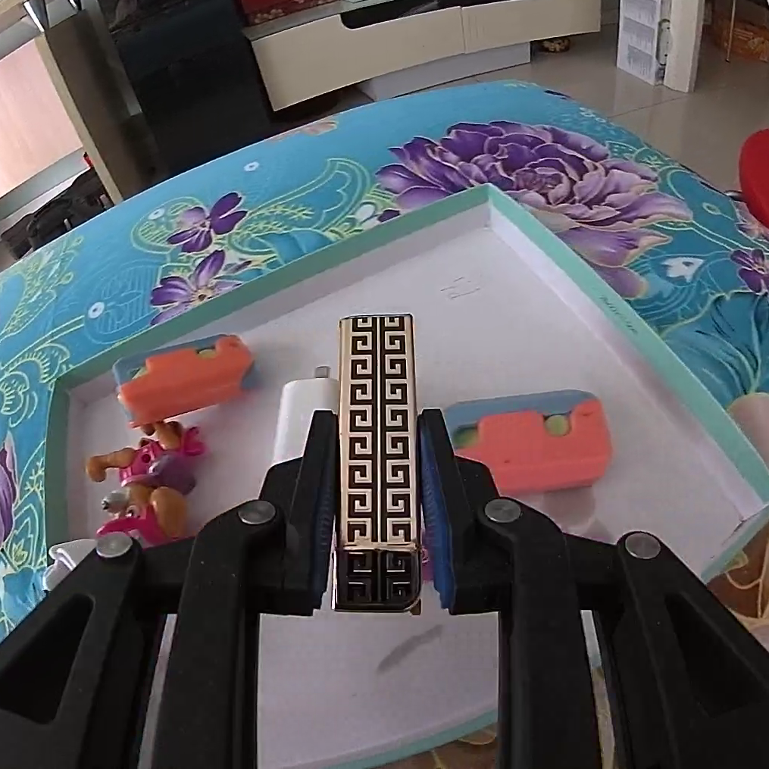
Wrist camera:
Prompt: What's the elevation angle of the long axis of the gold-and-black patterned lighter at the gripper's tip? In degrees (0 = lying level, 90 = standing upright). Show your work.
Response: Ends: lower (382, 611); upper (374, 315)
Axis, upper to lower (right, down, forward): (0.03, 0.91, -0.41)
Up: (-0.17, -0.50, -0.85)
Result: 7°

